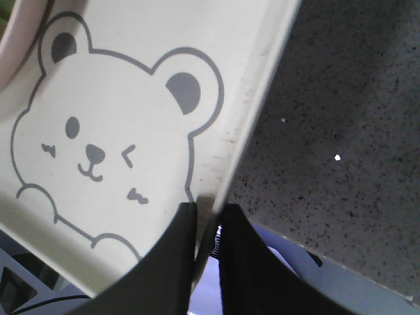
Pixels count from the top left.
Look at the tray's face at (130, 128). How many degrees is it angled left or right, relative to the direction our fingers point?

24° left.

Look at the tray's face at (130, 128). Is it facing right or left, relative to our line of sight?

Left.

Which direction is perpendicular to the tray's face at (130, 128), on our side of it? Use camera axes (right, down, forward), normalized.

(-0.38, 0.06, -0.93)

